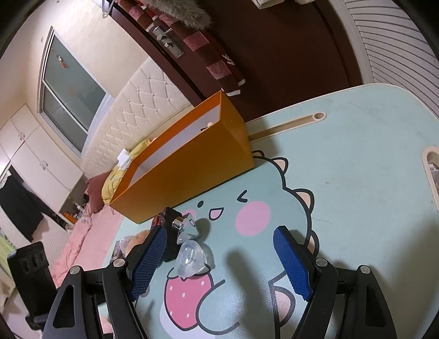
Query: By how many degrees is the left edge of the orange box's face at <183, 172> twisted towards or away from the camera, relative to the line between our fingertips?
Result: 0°.
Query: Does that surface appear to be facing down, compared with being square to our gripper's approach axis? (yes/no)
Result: Yes.
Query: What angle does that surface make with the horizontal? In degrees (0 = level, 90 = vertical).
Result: 83°.
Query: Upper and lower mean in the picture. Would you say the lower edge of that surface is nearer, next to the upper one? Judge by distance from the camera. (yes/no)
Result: No.
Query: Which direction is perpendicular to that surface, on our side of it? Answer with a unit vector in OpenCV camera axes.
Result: (0.01, 0.67, -0.74)
